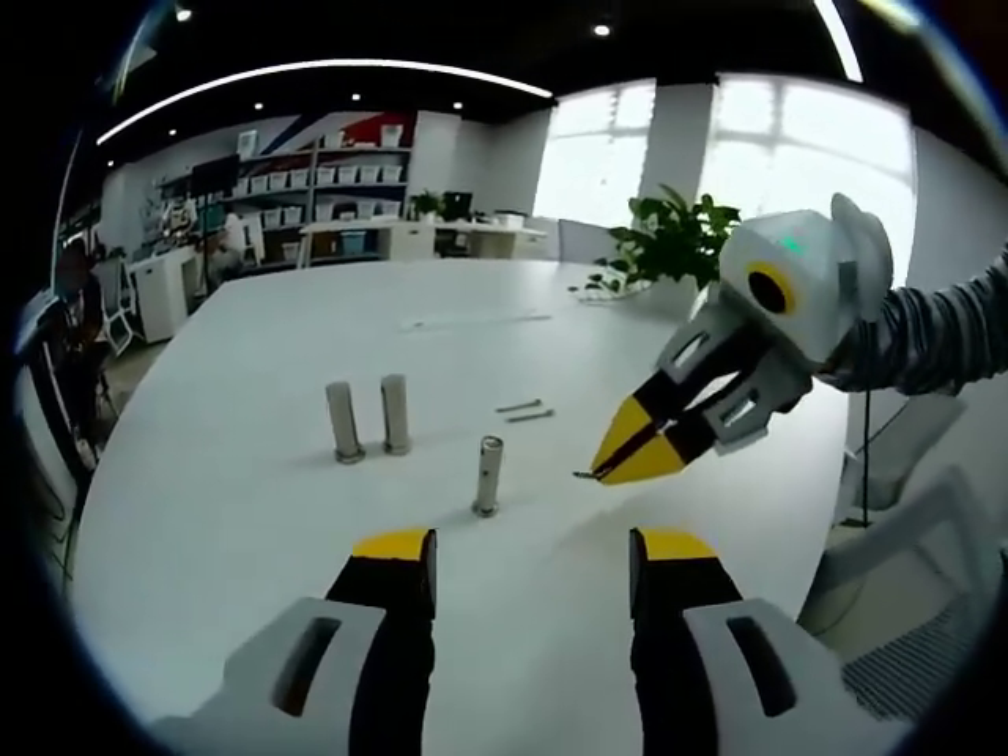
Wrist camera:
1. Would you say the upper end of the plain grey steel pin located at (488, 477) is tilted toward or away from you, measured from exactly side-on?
toward
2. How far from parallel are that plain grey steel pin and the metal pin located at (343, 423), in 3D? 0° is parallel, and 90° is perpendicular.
0 degrees
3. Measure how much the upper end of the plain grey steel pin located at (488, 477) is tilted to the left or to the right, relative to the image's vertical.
right by 6 degrees
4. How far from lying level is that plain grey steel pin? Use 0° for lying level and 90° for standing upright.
88 degrees
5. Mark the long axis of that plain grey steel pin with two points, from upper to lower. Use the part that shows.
(493, 436) and (484, 517)
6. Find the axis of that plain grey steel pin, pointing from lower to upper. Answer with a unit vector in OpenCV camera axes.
(0.12, -0.88, -0.45)
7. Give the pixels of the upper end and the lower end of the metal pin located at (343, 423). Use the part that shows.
(336, 382) and (351, 463)
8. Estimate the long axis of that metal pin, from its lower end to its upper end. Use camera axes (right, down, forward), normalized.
(0.12, -0.88, -0.46)
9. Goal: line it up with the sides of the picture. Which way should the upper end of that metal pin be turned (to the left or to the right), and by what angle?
turn it right by 10 degrees
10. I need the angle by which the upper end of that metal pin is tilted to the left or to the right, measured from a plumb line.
right by 1 degree
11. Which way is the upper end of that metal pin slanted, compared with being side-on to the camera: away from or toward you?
toward
